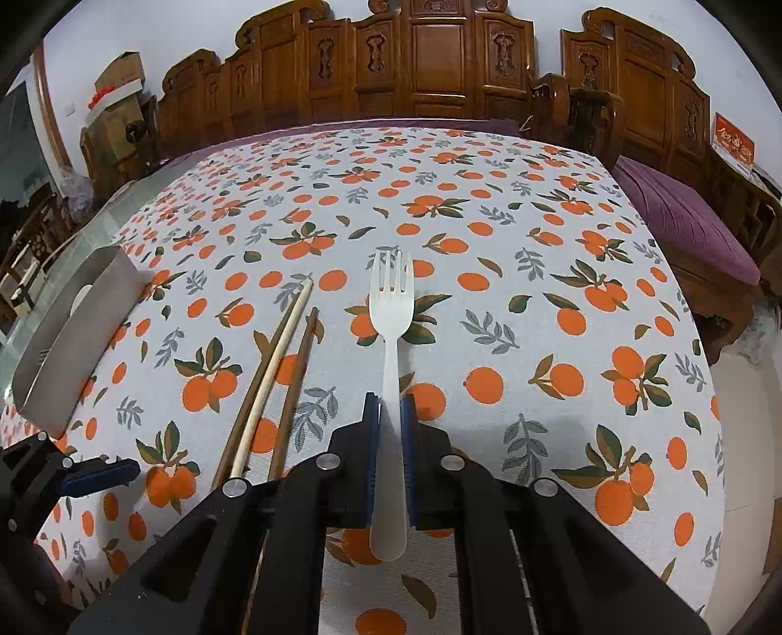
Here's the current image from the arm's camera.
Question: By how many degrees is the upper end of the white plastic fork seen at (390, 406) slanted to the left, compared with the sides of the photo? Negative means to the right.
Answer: -1

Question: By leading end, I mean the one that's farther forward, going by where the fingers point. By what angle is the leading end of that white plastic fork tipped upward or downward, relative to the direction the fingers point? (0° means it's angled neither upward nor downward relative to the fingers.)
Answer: up by 38 degrees

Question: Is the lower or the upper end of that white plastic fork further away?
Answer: upper

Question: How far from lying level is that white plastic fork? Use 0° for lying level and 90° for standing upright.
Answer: 1 degree

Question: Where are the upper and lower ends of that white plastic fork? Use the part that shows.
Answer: (392, 250) and (388, 561)

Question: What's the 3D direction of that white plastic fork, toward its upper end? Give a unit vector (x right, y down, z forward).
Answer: [0.01, -0.77, 0.64]

